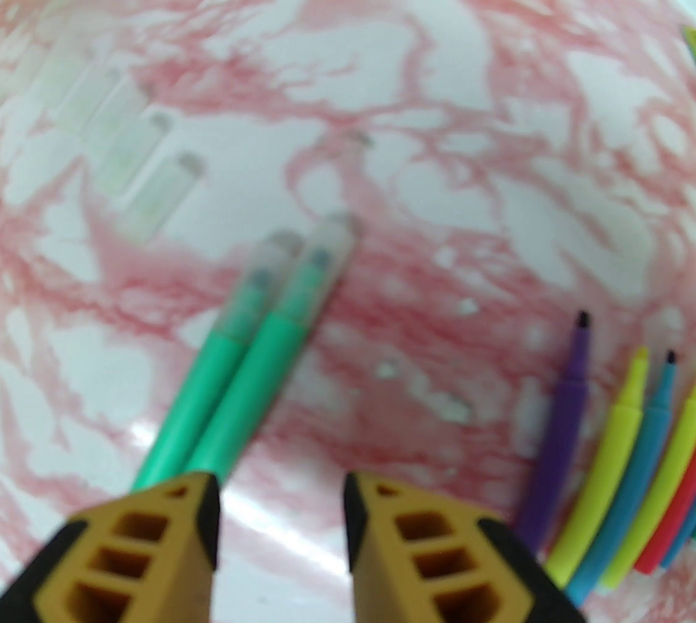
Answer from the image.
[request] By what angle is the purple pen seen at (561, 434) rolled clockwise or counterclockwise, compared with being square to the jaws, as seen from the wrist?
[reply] 14 deg clockwise.
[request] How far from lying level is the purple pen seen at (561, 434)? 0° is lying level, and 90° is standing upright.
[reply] 1 deg.
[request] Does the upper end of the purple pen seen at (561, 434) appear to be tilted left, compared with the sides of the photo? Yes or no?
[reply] No.
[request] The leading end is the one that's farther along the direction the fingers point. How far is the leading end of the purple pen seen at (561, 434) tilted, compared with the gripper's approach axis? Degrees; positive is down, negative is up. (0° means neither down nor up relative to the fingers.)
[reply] -58
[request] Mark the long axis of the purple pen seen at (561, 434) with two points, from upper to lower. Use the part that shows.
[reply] (584, 311) and (520, 551)
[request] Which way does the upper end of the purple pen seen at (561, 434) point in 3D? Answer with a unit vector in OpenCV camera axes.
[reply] (0.18, -0.98, 0.06)
